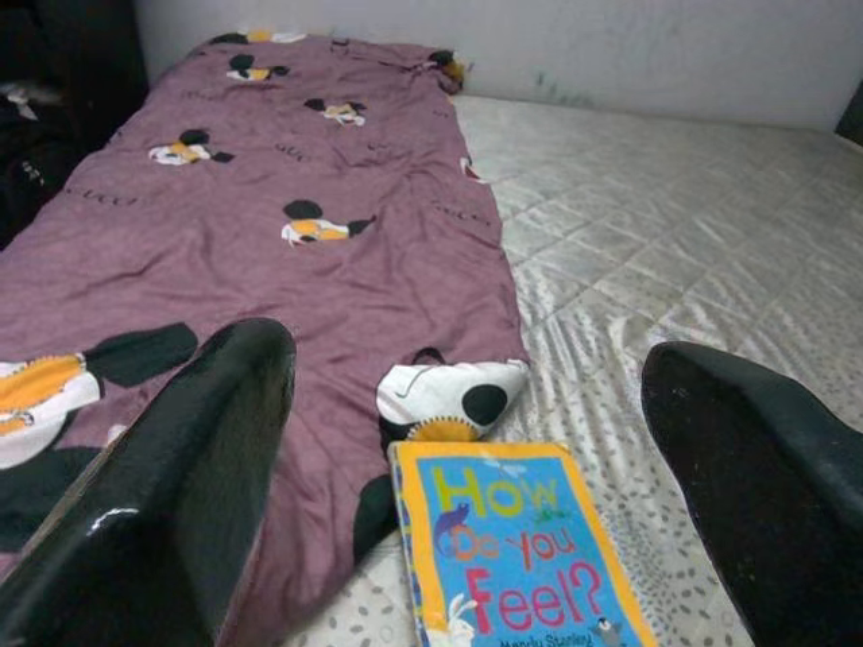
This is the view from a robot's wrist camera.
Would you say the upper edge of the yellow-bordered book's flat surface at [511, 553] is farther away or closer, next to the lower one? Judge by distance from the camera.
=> Farther away.
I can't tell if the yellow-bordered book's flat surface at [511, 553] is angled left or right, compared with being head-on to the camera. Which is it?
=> Right.
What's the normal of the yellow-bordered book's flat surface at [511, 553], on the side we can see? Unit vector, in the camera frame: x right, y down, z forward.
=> [0.24, -0.77, -0.59]
